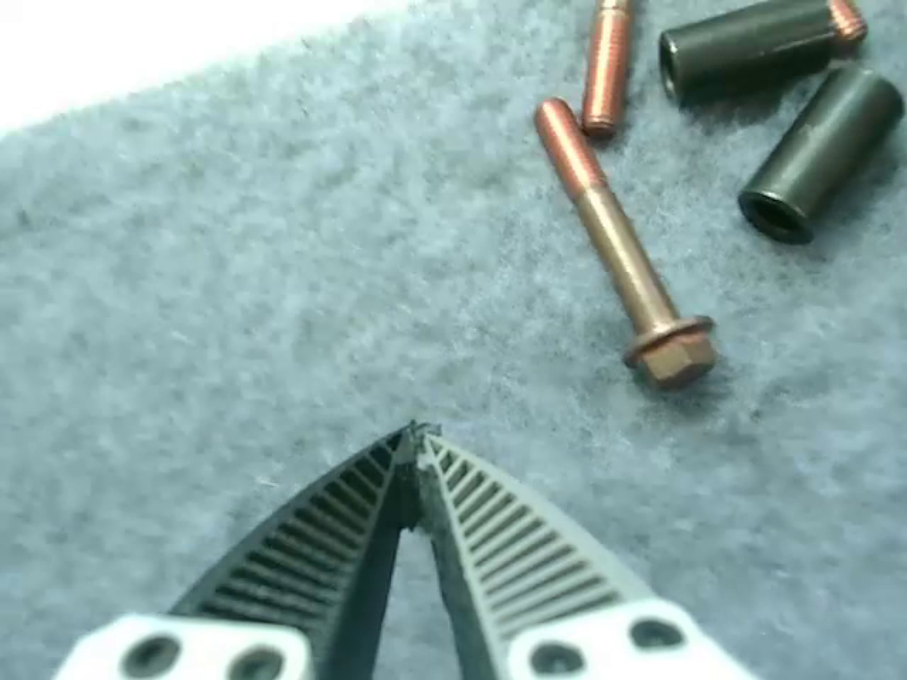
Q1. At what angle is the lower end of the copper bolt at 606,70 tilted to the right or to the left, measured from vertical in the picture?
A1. 7° to the left.

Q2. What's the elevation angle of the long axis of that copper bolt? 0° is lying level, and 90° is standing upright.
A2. 5°.

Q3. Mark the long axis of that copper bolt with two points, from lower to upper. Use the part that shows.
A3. 598,135 and 615,0

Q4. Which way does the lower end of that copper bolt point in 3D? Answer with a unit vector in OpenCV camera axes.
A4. x=-0.14, y=0.99, z=-0.07

